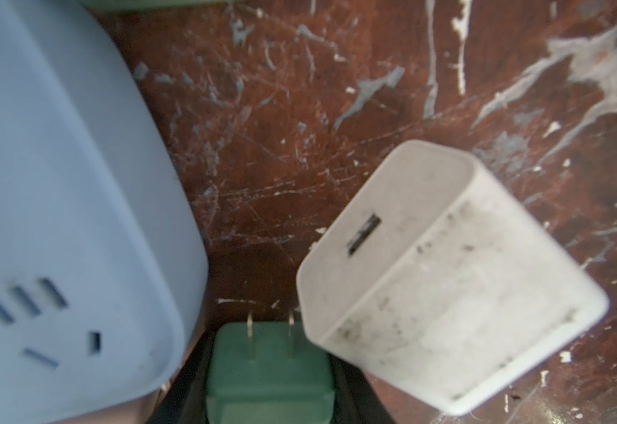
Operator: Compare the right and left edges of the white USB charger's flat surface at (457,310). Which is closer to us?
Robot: Left
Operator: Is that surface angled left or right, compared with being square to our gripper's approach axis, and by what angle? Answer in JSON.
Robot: {"direction": "right", "degrees": 2}
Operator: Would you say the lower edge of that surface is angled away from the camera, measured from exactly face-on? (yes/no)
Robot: Yes
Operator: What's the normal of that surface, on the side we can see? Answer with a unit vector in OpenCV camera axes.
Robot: [0.17, 0.38, -0.91]
